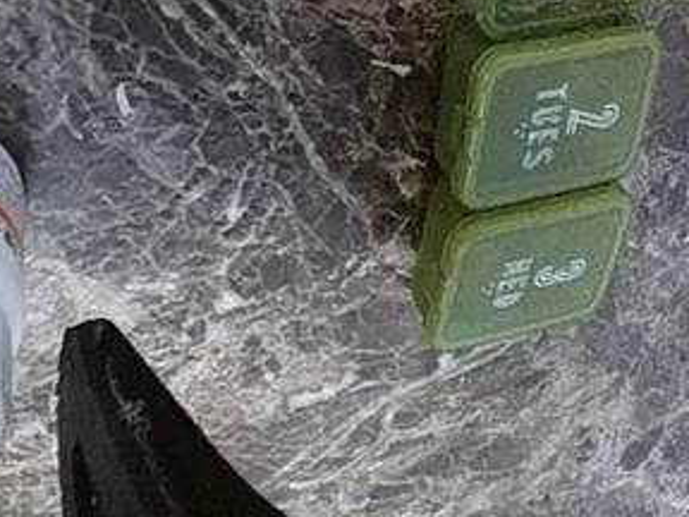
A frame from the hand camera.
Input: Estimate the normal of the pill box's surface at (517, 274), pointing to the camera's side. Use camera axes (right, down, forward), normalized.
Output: x=0.31, y=0.58, z=-0.75
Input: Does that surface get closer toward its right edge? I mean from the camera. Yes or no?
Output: no
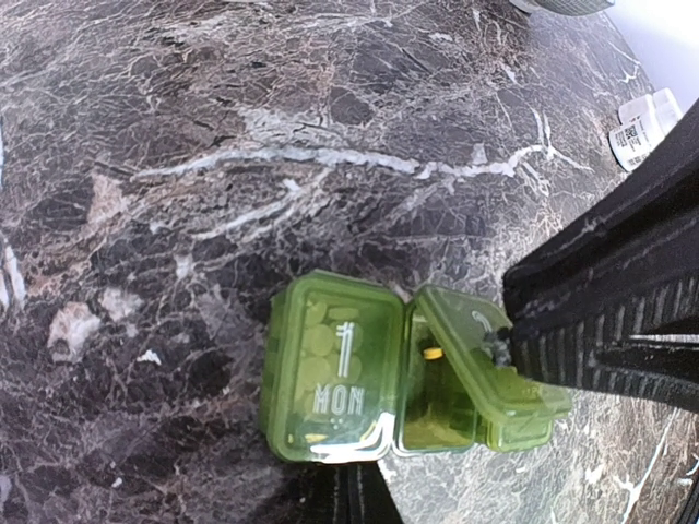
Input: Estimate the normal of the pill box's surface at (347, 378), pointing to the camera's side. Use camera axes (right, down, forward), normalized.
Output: x=0.42, y=-0.20, z=-0.89
